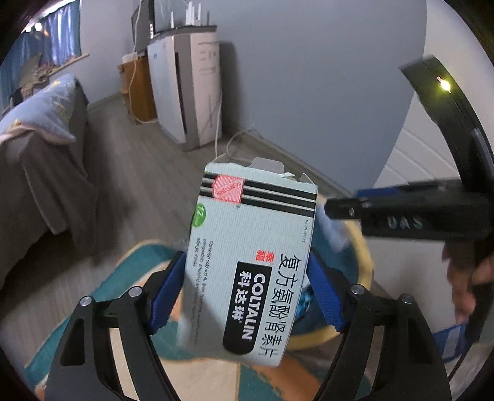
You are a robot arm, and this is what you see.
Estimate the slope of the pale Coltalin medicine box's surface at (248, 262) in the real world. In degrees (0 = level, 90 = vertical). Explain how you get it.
Normal (right, down, forward): (0.01, -0.22, -0.97)
Up: (0.03, -0.68, -0.73)
Result: 30 degrees
